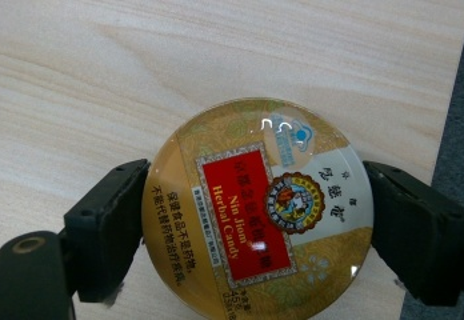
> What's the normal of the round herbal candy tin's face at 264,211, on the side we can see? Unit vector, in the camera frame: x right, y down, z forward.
(0.02, -0.03, -1.00)
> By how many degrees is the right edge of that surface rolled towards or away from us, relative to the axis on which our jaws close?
0°.
